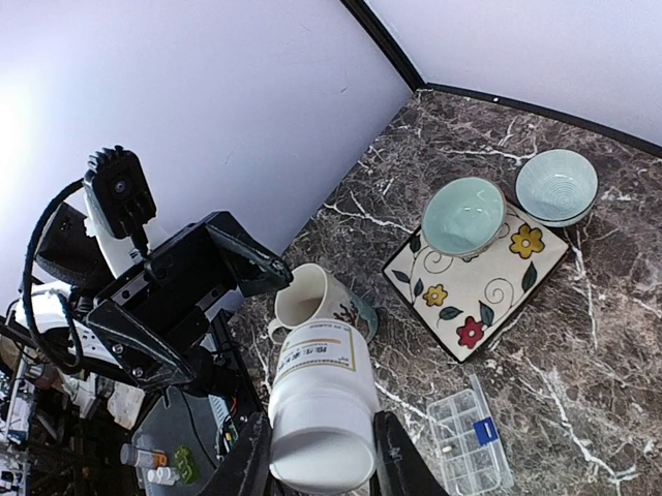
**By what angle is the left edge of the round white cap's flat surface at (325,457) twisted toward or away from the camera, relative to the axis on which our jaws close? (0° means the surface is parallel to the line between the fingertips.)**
away by 1°

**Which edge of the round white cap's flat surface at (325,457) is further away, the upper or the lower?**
lower

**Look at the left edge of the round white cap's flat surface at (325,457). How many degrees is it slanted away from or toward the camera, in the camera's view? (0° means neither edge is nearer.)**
away by 1°

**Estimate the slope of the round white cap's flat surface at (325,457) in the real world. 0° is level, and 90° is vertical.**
57°

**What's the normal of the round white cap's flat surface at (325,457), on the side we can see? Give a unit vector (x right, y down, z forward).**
x=0.00, y=0.20, z=-0.98

